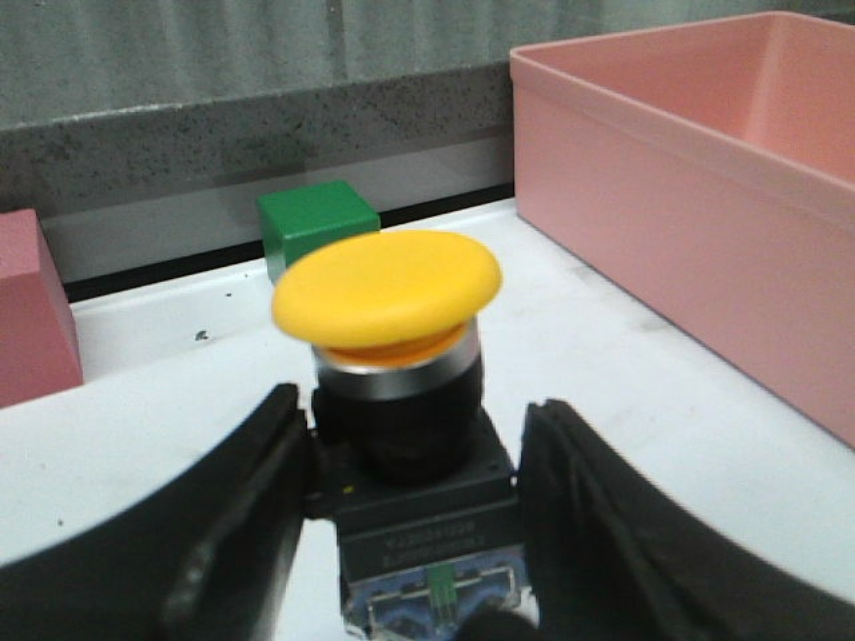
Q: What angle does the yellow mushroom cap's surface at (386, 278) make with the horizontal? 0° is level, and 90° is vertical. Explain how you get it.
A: Normal (right, down, forward): [-0.11, -0.87, -0.49]
Up: [0.00, -0.81, -0.59]
Result: 9°
